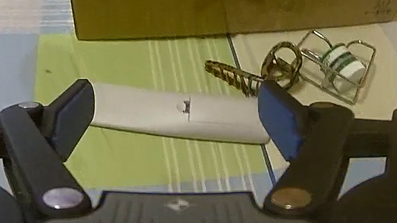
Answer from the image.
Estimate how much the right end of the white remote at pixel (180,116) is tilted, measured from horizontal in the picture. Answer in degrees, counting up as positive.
-7
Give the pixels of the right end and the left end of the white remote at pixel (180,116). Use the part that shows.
(270,124) and (90,103)
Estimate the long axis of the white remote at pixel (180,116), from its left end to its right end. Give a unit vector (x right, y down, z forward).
x=0.99, y=0.11, z=0.02
